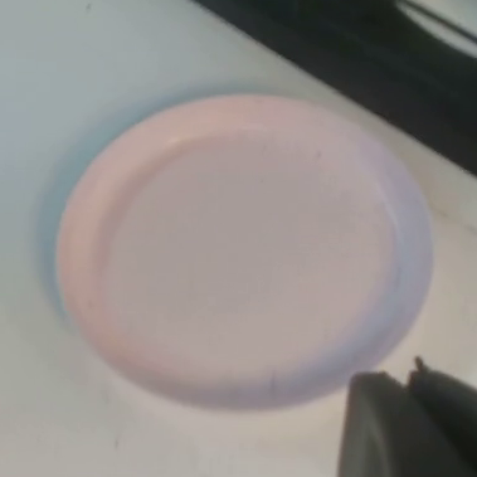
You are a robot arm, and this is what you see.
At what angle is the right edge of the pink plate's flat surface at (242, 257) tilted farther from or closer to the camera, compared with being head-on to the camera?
closer to the camera by 2 degrees
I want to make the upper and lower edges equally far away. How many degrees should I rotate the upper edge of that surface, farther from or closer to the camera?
turn it closer to the camera by 28 degrees
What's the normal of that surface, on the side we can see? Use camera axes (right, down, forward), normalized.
(-0.04, -0.50, -0.87)
